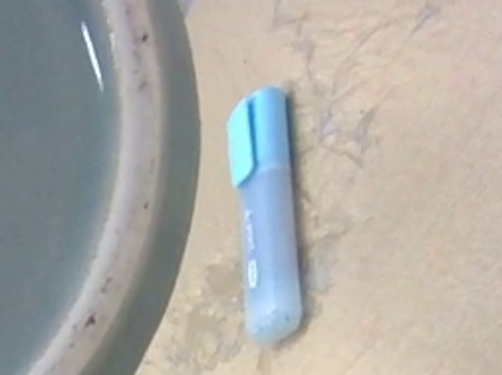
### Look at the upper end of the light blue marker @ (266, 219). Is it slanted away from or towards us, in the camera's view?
Away

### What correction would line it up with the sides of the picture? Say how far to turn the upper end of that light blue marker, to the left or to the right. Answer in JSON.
{"turn": "right", "degrees": 6}

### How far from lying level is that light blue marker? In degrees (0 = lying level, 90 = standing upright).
3 deg

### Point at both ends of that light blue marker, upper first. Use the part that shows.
(252, 91) and (279, 341)

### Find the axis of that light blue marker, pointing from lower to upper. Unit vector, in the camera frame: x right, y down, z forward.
[-0.14, -0.82, 0.56]

